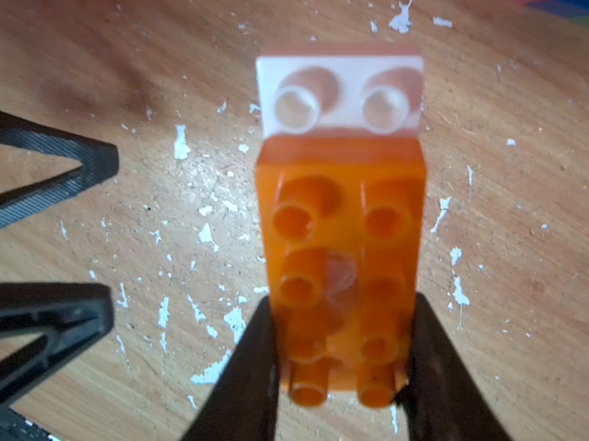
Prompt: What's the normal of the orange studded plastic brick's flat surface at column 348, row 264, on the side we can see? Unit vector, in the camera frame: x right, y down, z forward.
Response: (-0.14, 0.54, -0.83)

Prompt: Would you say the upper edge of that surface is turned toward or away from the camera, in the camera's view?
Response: Toward.

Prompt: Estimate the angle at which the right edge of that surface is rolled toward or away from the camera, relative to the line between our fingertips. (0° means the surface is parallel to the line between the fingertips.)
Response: 1° toward.

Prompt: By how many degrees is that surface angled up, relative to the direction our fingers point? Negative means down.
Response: 10

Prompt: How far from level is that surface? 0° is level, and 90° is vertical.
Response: 9°.

